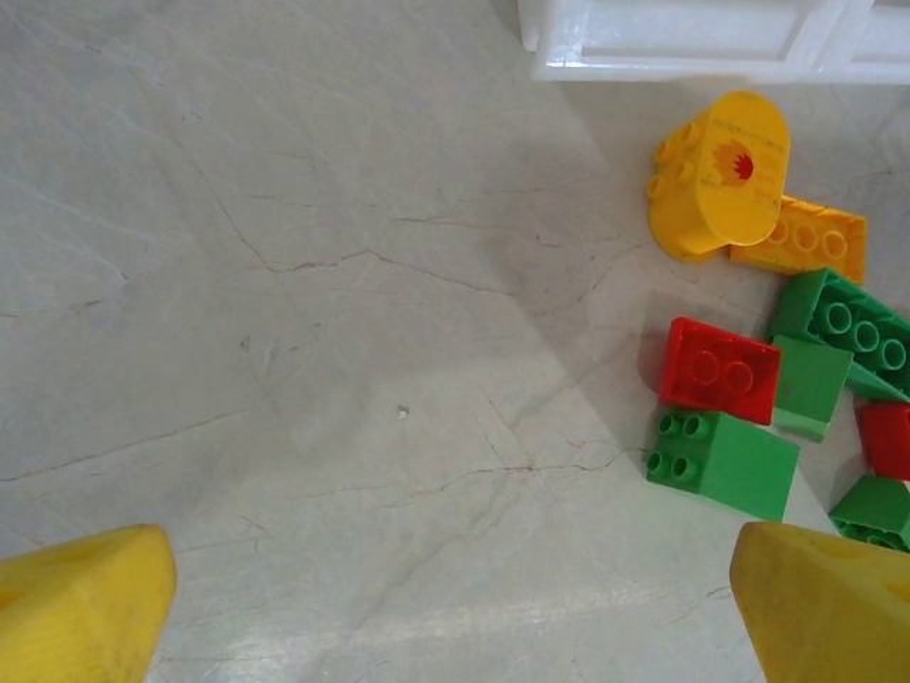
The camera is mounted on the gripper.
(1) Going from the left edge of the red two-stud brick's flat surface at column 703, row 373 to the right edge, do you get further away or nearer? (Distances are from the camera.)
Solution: Further away.
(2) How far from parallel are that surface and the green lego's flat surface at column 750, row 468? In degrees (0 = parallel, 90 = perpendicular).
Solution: 4°.
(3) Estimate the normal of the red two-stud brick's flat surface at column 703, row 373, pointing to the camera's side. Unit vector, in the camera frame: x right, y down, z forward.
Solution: (0.23, -0.15, -0.96)
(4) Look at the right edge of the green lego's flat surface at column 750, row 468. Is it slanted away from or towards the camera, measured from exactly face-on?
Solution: Away from the camera.
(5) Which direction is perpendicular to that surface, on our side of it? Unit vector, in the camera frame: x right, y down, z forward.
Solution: (0.24, -0.09, -0.97)
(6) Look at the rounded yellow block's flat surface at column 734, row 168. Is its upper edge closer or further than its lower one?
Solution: Further.
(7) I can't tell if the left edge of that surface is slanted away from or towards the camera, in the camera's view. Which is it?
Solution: Towards the camera.
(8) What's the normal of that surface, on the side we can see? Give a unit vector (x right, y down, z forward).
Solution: (0.23, -0.09, -0.97)
